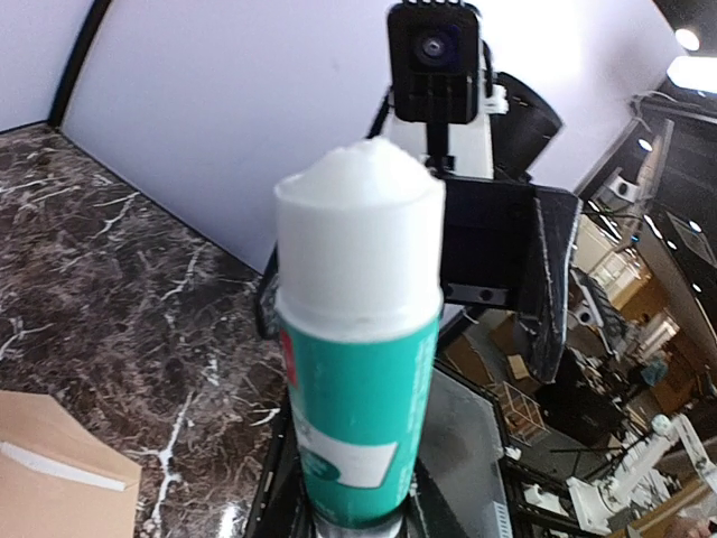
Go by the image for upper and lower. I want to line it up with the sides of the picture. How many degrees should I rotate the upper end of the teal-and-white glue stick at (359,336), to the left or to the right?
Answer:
Turn it 1 degree to the right
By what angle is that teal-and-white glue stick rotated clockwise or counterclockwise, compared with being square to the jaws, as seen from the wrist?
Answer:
1 degree counterclockwise
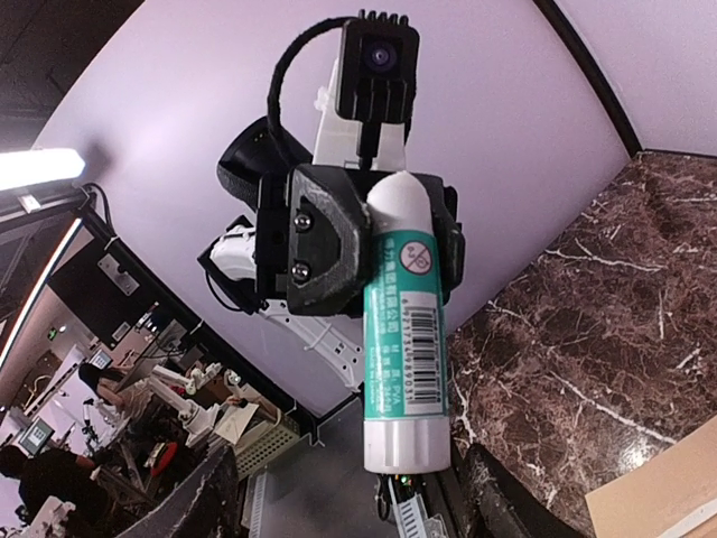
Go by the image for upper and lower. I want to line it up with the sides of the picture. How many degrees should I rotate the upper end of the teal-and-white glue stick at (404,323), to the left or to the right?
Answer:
0 degrees
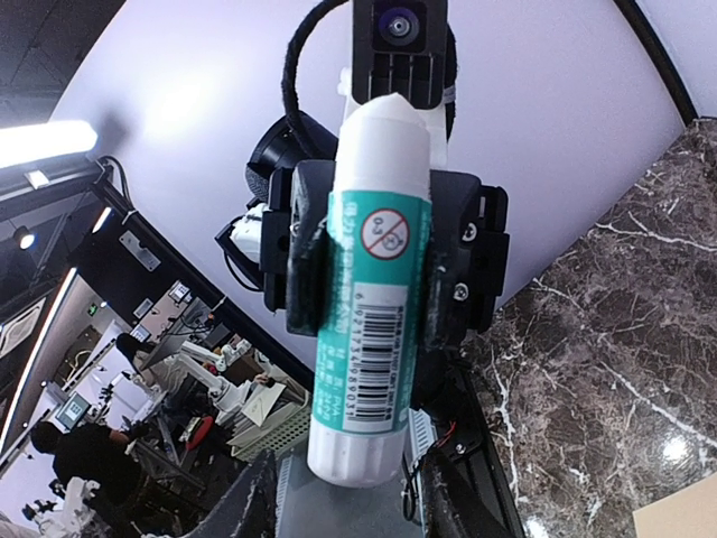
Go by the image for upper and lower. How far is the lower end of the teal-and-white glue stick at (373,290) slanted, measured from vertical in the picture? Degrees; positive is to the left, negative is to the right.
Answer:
6
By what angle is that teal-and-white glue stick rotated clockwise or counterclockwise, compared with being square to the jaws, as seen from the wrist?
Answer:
7 degrees clockwise
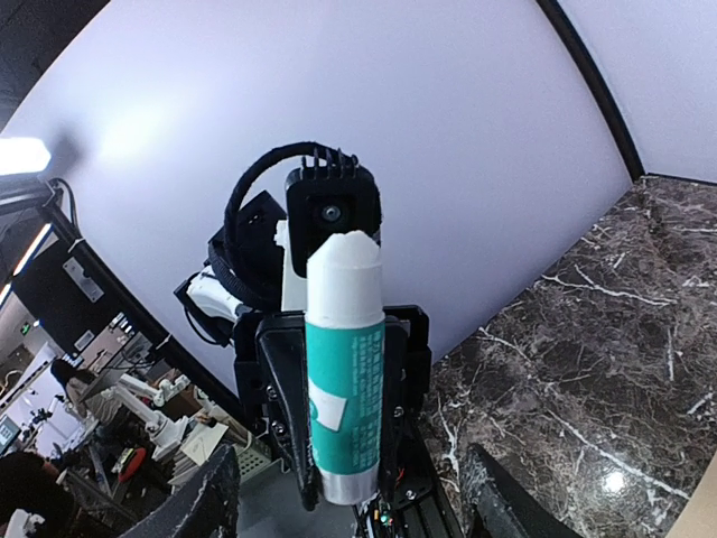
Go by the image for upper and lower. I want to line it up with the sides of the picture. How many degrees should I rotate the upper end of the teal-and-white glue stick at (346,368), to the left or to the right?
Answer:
Turn it 2 degrees to the right
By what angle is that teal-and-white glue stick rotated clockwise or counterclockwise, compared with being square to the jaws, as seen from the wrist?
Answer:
1 degree counterclockwise
